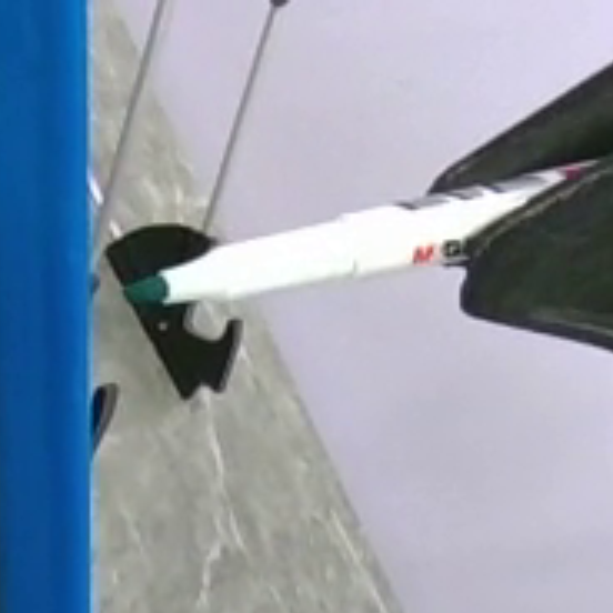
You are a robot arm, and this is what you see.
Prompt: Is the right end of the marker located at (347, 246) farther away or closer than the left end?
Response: farther away

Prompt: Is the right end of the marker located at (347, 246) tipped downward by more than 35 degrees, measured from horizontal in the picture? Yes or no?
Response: no

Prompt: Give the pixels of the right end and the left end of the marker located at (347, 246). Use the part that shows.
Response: (583, 188) and (128, 300)

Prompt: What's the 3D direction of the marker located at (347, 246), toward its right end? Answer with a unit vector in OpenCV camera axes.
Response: x=0.91, y=-0.20, z=0.35

